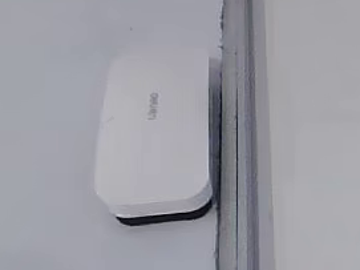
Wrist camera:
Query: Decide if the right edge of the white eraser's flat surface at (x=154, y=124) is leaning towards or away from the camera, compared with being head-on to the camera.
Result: Towards the camera.
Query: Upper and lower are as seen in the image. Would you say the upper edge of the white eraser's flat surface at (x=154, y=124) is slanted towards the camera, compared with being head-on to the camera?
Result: No.
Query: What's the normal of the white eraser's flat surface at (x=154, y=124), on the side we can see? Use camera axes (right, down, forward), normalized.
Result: x=-0.23, y=-0.72, z=-0.66
